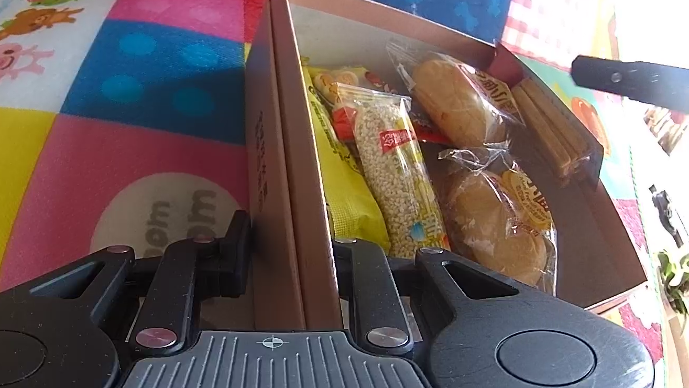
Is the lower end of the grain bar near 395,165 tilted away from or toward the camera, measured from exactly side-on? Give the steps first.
Ends: lower 424,257; upper 362,74
Axis, upper to lower (right, down, forward): [0.27, 0.94, -0.22]
Result: toward
